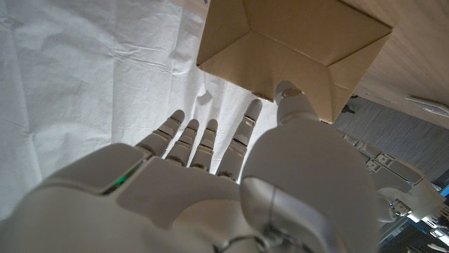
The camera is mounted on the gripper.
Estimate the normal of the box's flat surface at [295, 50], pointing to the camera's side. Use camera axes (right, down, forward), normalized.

[-0.01, 0.37, -0.93]

